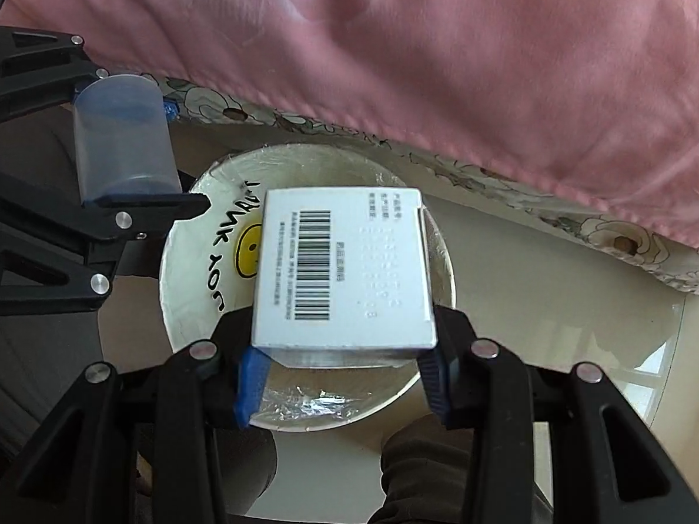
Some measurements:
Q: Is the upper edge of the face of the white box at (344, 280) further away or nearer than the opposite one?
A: Further away.
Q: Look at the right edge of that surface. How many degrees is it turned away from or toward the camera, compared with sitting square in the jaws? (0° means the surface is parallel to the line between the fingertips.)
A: Away from the camera by 1°.
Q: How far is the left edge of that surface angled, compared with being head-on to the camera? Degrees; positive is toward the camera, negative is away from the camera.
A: 2
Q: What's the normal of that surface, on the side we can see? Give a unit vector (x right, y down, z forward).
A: [0.04, -0.37, -0.93]
